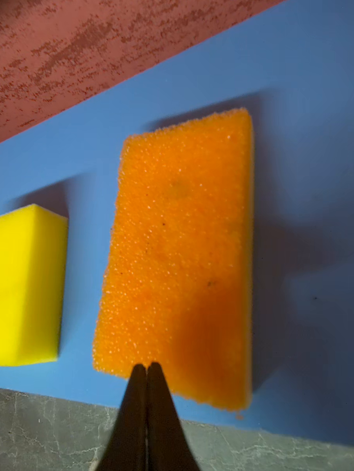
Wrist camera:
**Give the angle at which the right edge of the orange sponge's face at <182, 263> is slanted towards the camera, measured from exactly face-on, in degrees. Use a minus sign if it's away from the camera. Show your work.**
Normal (right, down, forward): x=-0.38, y=-0.28, z=-0.88
Result: 21

